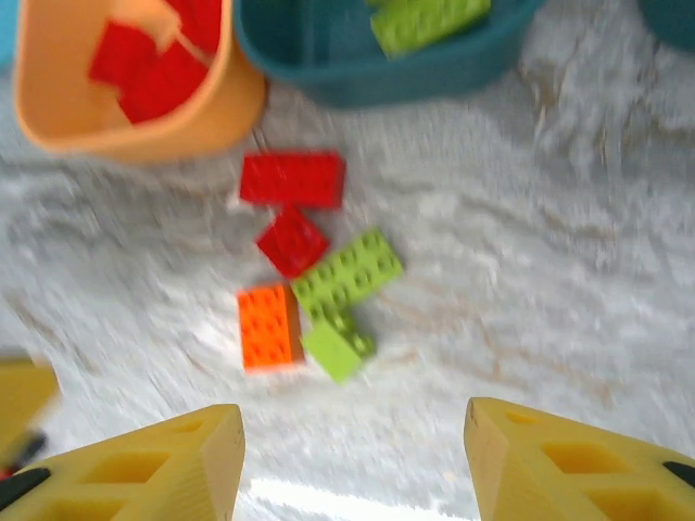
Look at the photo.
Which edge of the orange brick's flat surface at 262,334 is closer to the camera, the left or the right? The right edge.
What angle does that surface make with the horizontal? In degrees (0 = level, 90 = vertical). 1 deg.
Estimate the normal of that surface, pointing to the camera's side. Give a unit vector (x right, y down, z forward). (-0.30, -0.11, -0.95)
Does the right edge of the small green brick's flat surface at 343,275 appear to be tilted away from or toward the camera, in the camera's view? Toward the camera.
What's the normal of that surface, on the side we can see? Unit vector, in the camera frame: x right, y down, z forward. (-0.32, -0.14, -0.94)
